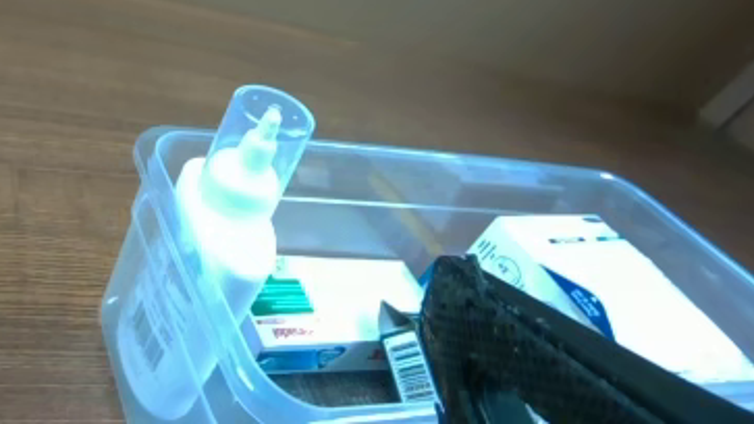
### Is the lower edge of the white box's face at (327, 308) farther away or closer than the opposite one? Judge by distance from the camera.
Closer.

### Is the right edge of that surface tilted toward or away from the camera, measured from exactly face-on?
Away.

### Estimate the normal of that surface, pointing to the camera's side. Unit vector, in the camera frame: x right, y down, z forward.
x=0.49, y=-0.70, z=-0.52

